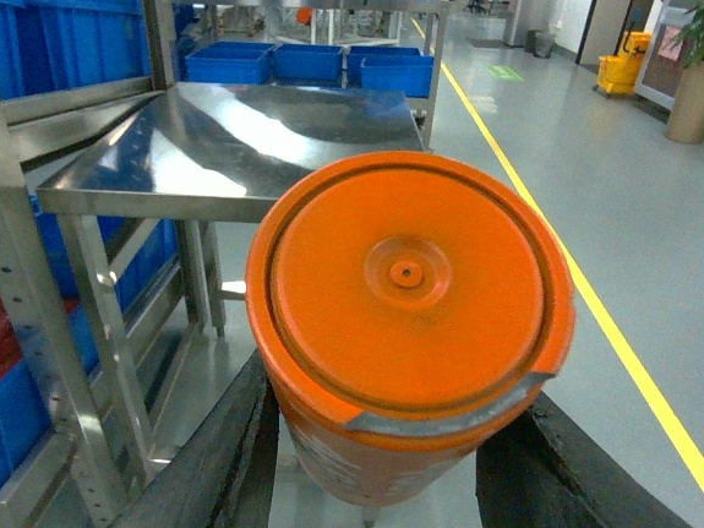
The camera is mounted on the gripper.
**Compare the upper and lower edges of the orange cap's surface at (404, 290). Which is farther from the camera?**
upper

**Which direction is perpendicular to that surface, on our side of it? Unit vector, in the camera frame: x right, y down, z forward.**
[0.04, -0.31, -0.95]

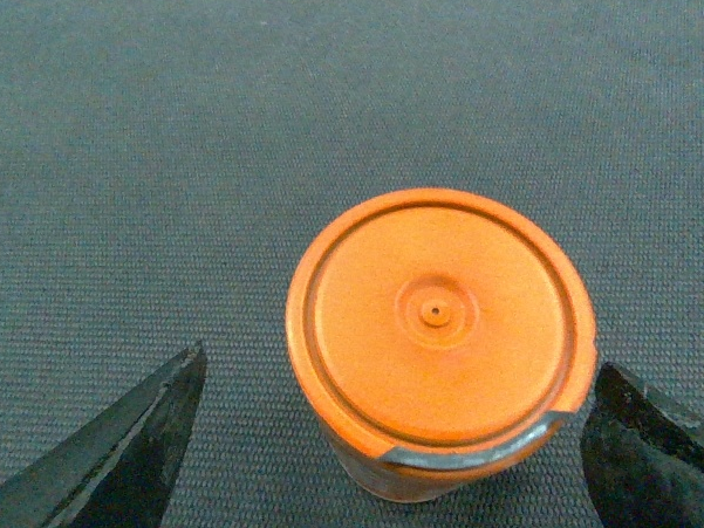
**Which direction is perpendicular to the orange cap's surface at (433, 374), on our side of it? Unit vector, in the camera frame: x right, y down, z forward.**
[0.00, -0.44, -0.90]

